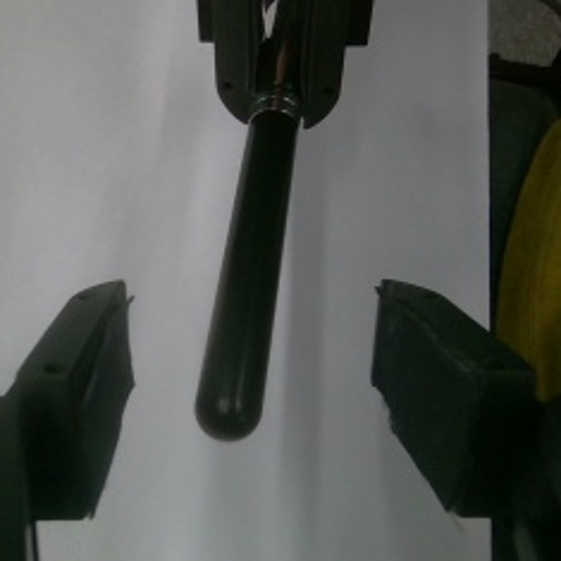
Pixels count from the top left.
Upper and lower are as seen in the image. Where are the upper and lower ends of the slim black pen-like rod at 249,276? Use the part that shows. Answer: 276,110 and 223,439
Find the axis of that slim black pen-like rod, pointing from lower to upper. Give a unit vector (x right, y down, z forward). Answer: x=0.10, y=-0.84, z=0.54
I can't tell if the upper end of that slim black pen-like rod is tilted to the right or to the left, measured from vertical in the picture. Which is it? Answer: To the right
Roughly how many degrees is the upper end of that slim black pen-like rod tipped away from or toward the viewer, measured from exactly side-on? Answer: 36 deg away from the viewer
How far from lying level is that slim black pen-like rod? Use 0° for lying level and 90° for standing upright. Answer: 16 deg
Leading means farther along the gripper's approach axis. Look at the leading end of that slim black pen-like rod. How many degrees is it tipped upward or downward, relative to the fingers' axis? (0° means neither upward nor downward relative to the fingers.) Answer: 41 deg upward
